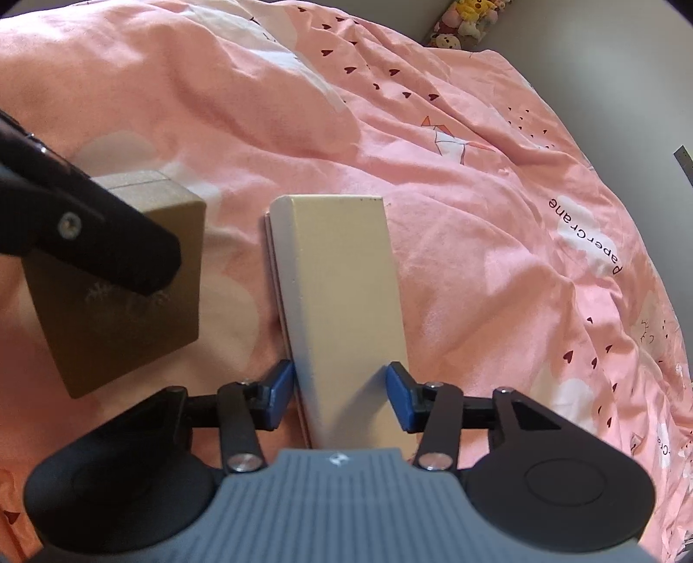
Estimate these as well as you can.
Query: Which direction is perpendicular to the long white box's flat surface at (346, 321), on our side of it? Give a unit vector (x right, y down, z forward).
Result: [0.54, -0.14, -0.83]
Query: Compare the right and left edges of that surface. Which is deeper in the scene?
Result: the right edge
